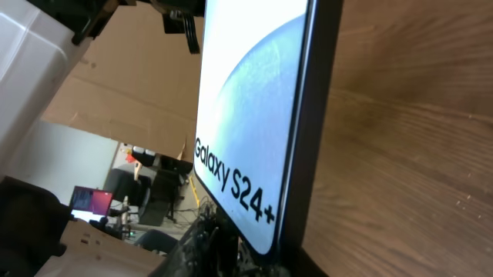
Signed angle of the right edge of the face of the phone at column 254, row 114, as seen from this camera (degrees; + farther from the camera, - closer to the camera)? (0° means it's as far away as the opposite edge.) -61
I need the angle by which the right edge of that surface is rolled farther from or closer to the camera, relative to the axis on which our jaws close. closer by 63 deg
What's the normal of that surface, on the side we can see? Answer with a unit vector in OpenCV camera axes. [-0.89, -0.04, -0.46]
